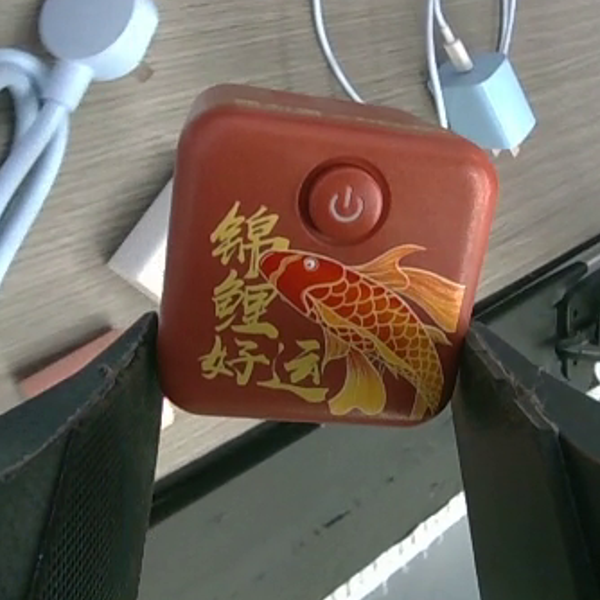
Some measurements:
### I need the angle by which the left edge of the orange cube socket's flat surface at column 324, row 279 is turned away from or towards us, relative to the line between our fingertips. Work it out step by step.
Normal (right, down, forward): (0.09, 0.30, -0.95)
Line between the fingertips: (1.00, 0.00, -0.03)
Result: towards us by 7°

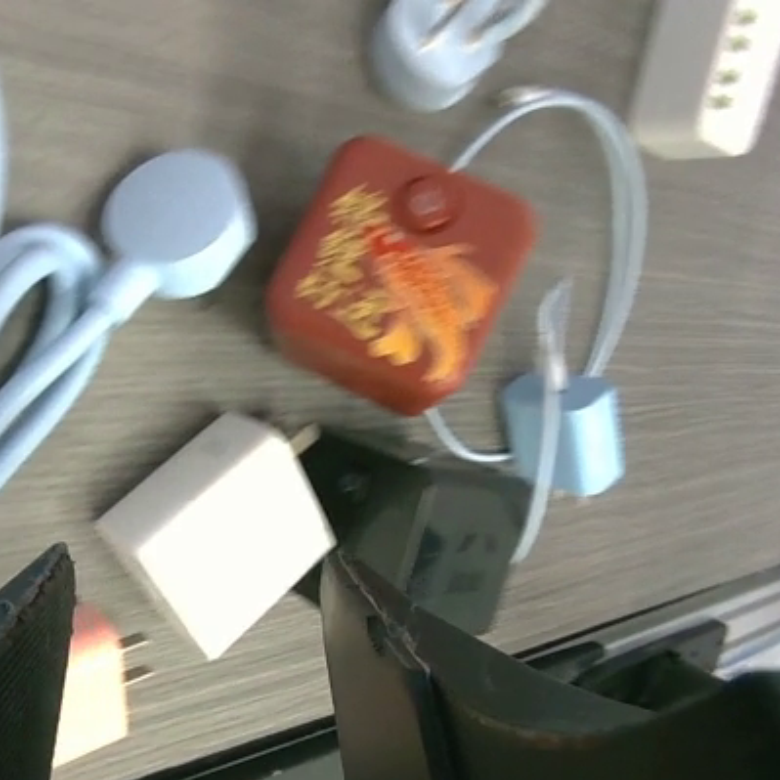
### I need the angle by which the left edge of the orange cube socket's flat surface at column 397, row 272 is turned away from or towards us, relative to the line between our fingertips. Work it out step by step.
Normal (right, down, forward): (0.08, -0.14, -0.99)
Line between the fingertips: (0.97, 0.01, 0.23)
Result: away from us by 8°

